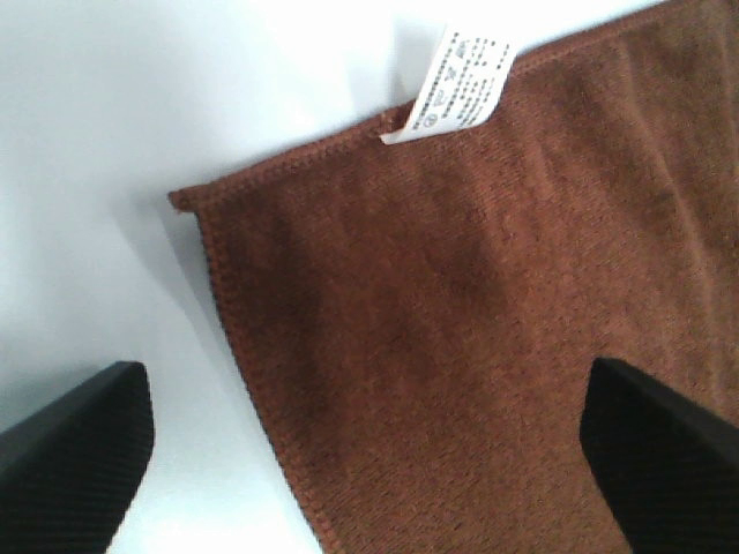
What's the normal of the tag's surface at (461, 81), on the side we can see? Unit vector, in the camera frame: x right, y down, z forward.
x=0.48, y=0.58, z=-0.65
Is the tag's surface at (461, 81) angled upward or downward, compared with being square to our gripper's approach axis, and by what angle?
18° down.
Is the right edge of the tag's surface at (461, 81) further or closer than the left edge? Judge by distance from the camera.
Further.
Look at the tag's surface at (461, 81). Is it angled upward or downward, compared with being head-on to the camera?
Down.
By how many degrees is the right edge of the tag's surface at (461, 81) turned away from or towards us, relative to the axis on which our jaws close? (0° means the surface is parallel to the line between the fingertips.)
28° away.
